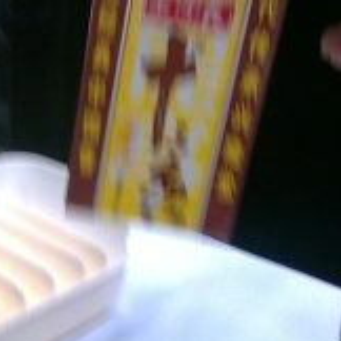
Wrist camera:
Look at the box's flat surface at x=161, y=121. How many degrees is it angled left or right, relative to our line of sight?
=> 3° left
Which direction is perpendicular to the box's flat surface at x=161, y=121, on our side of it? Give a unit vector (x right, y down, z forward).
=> x=-0.03, y=0.08, z=-1.00
